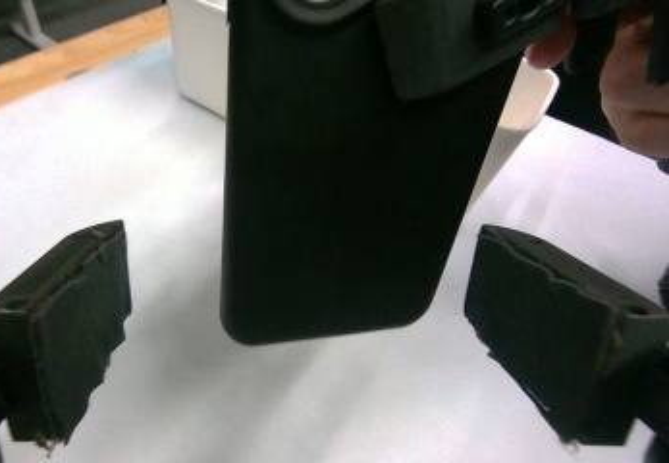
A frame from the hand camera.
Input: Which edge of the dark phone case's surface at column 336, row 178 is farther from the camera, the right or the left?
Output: Right.
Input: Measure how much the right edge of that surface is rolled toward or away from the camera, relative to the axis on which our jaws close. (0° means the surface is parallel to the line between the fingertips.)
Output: Away by 11°.
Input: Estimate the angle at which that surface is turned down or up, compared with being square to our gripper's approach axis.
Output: Down by 14°.
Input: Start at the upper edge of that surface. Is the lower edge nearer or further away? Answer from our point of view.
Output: Further away.
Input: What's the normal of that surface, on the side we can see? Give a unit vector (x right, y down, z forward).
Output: x=0.34, y=0.51, z=-0.79
